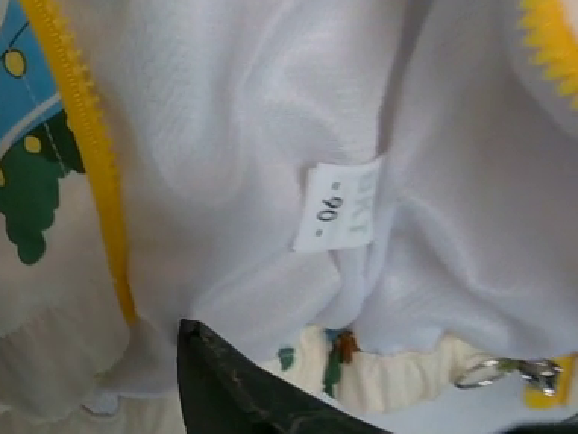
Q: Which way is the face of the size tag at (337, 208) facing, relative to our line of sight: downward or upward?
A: down
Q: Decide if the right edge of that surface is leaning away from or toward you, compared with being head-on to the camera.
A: away
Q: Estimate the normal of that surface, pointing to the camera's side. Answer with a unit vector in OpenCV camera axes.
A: [0.54, 0.46, -0.70]
